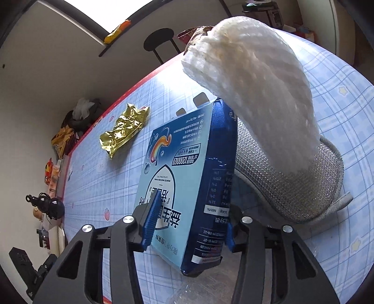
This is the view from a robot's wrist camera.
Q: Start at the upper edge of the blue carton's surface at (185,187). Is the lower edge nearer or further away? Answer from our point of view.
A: nearer
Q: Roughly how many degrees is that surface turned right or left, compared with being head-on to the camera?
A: left by 49 degrees
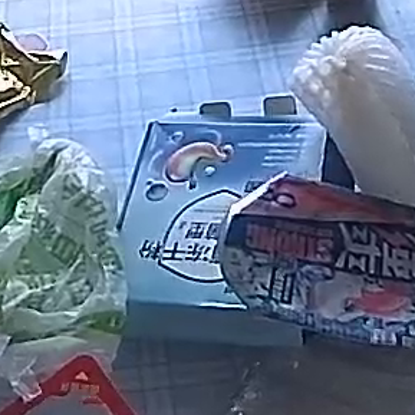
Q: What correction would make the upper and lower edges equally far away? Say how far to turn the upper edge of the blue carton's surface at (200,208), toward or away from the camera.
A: turn it toward the camera by 36 degrees
